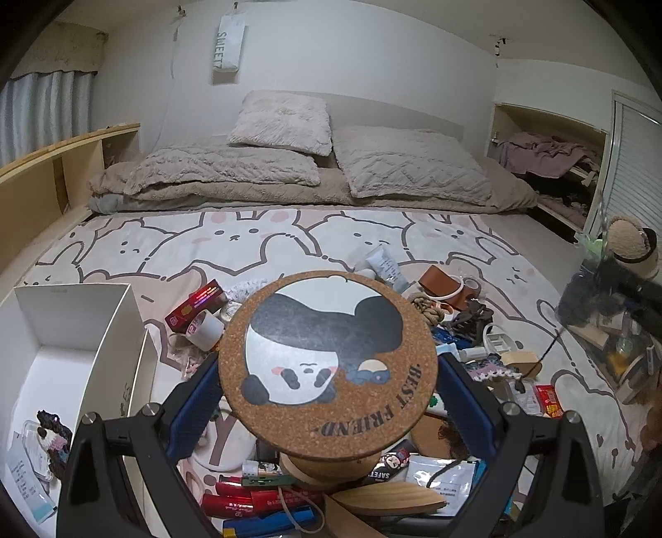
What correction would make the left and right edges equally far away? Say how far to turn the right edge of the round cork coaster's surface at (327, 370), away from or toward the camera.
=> Turn it toward the camera by 2°
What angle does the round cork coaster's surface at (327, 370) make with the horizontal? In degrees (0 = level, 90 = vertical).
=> 7°
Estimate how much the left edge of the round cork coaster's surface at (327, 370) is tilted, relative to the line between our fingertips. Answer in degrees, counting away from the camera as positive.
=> -1
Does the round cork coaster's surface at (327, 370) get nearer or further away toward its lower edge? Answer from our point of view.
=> Nearer
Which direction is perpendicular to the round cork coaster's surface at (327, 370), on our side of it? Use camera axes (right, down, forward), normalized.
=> x=0.03, y=-0.77, z=-0.64
